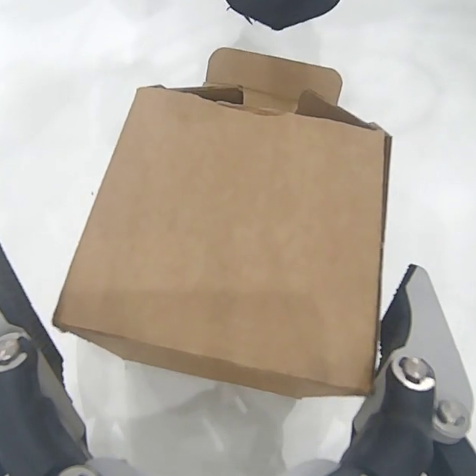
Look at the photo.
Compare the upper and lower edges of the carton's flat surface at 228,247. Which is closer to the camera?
Lower
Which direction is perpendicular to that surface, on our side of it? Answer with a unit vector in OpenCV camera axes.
[0.05, -0.42, -0.90]
